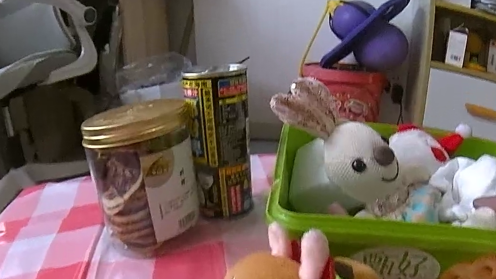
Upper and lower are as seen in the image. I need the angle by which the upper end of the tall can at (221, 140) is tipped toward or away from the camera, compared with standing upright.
2 degrees away
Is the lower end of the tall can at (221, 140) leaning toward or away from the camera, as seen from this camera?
away
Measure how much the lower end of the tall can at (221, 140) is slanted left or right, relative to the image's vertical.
3 degrees right
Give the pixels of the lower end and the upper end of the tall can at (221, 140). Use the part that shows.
(225, 218) and (218, 64)
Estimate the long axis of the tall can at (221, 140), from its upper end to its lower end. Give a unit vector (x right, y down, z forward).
(0.02, 0.96, 0.29)
